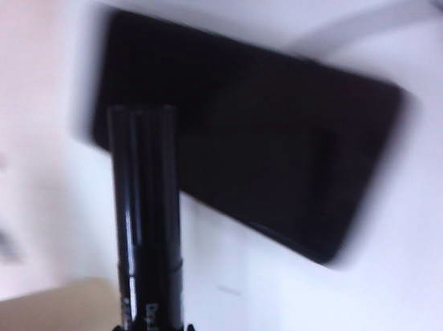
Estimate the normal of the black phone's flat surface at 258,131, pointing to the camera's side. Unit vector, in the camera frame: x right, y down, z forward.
(-0.47, 0.08, -0.88)
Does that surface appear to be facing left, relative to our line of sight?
Yes
